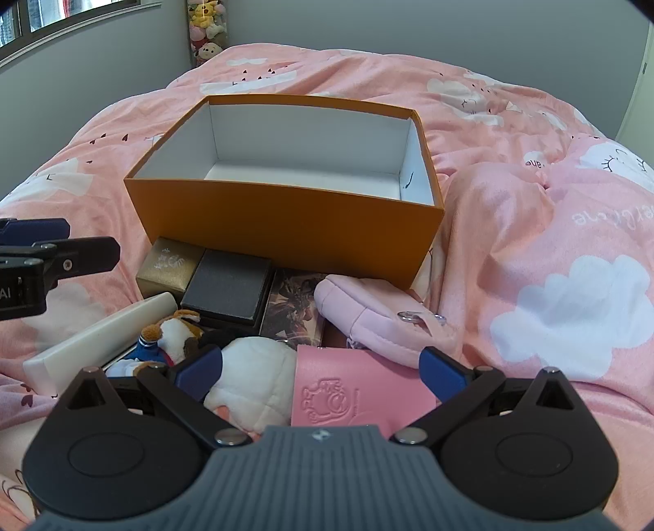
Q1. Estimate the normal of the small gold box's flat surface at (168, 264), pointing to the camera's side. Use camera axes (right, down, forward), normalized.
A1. x=0.11, y=-0.62, z=-0.78

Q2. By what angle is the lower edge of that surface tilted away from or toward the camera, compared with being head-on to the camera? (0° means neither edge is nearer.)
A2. Toward by 41°.

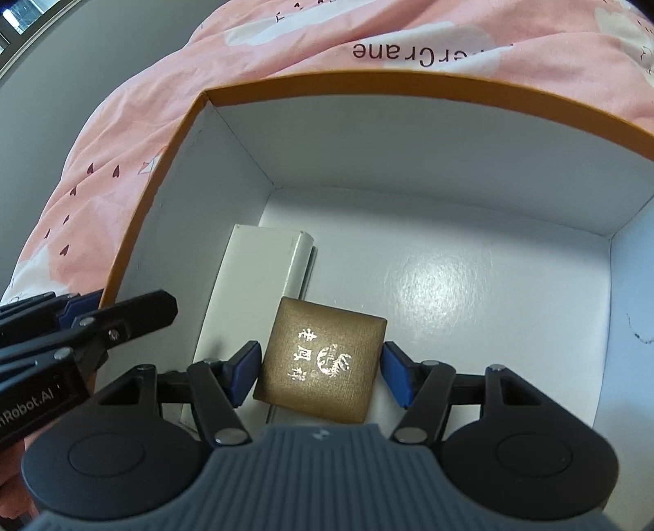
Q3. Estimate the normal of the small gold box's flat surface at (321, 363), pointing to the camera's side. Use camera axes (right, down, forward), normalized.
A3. x=-0.06, y=-0.35, z=-0.94

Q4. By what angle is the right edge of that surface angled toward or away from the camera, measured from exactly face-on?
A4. Toward by 4°.

